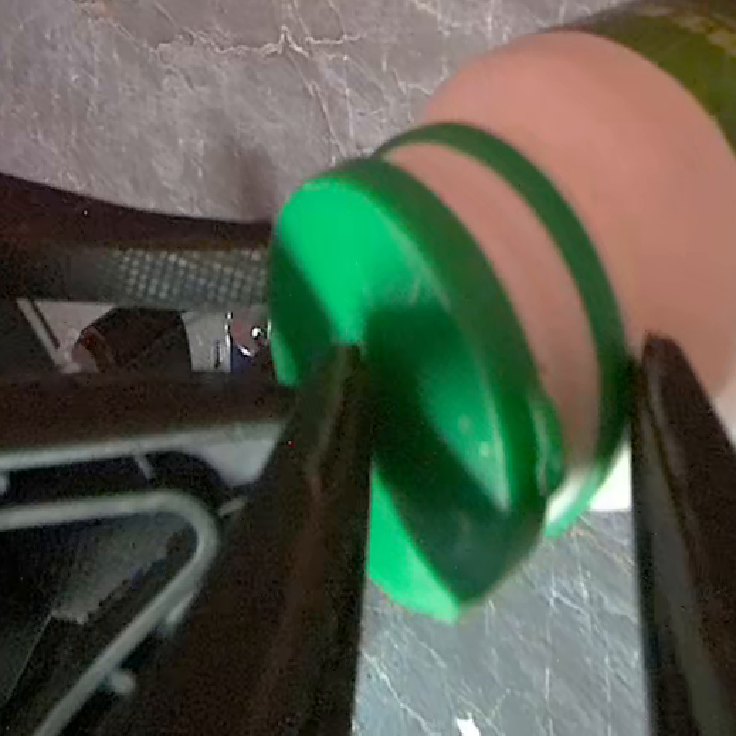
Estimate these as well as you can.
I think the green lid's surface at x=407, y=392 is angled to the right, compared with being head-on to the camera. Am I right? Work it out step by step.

Normal (right, down, forward): (-0.76, 0.34, -0.55)
Result: no

